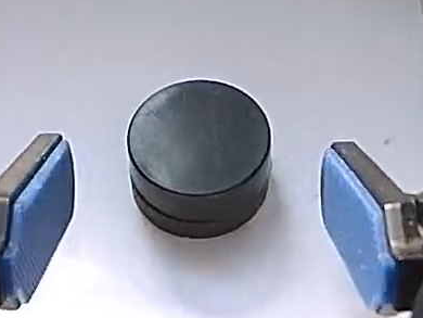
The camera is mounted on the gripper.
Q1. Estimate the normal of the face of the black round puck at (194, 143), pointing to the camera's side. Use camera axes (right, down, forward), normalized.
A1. [-0.03, -0.49, -0.87]

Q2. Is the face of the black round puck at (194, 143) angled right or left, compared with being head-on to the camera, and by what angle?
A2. 3° left.

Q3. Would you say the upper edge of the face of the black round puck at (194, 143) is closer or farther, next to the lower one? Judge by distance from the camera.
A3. Farther.

